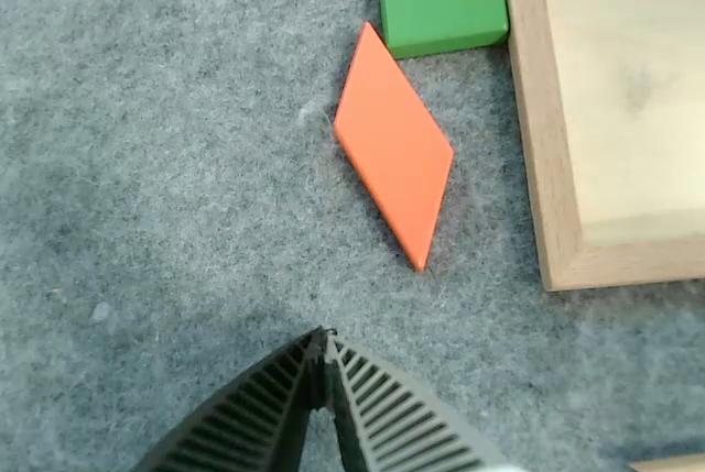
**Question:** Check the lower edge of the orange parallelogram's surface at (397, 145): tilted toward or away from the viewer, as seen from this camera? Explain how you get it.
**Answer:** Normal (right, down, forward): x=-0.10, y=-0.22, z=-0.97
Result: toward

